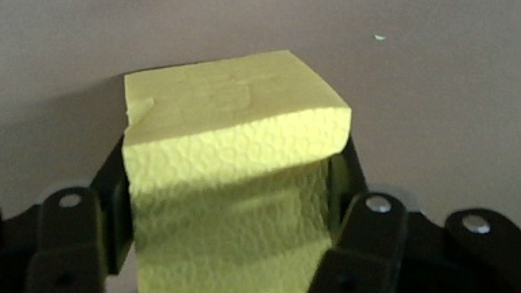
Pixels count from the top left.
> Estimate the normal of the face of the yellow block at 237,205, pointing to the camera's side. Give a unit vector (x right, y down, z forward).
(0.21, 0.41, -0.89)
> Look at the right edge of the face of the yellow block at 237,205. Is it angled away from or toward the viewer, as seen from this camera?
away from the viewer
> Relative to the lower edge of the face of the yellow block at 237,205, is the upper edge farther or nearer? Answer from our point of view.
nearer
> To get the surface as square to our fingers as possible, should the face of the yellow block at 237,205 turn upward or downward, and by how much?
turn it upward by 1 deg
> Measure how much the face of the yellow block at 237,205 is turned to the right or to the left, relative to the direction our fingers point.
to the right by 13 deg
